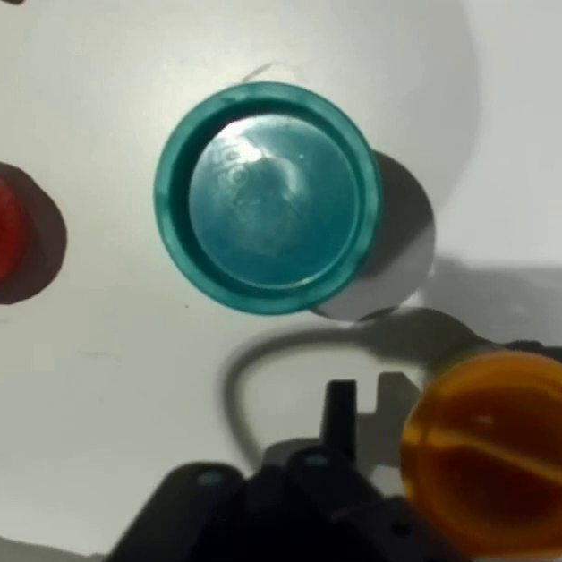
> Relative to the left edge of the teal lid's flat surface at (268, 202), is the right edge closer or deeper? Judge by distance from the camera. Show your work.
Normal (right, down, forward): (-0.18, 0.10, -0.98)
Result: Closer.
